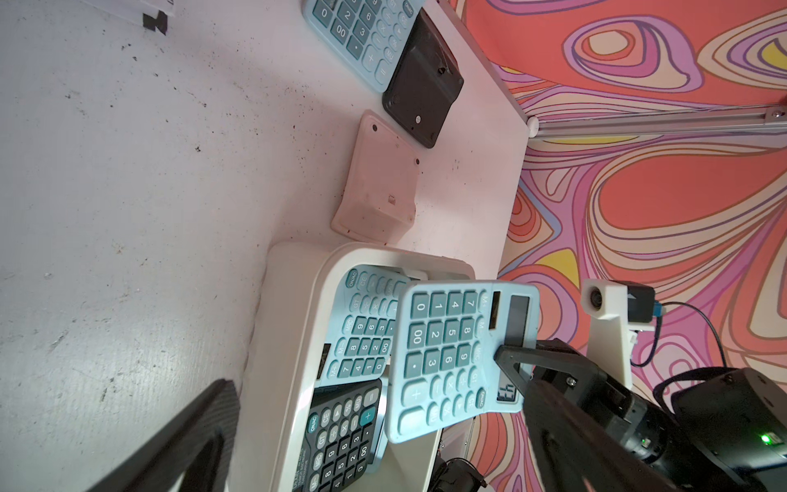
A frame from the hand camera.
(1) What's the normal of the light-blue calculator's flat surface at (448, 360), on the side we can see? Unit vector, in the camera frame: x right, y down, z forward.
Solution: [0.48, 0.12, -0.87]
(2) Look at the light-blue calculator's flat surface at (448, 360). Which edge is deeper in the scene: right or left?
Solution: The right edge
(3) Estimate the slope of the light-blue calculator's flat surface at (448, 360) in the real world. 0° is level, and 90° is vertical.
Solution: 17°
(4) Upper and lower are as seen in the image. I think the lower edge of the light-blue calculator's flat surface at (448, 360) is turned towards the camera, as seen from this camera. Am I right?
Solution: No
